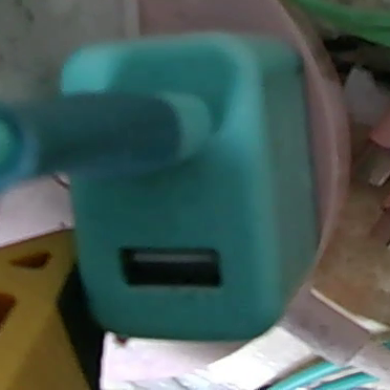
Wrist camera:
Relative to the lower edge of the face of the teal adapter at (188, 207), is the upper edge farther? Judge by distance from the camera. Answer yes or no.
No
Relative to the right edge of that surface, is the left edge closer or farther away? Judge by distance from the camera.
Farther away
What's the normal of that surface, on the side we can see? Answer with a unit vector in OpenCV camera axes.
[-0.14, 0.22, -0.97]
